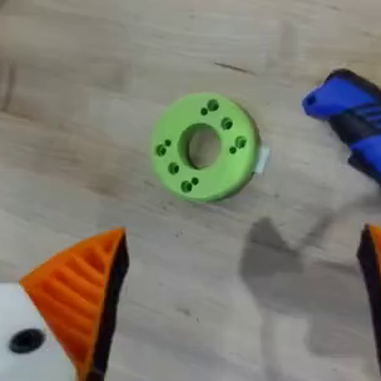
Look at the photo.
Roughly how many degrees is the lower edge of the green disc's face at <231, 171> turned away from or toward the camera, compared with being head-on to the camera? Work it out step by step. Normal (right, down, forward): x=-0.35, y=-0.07, z=-0.93
Result: toward by 6 degrees
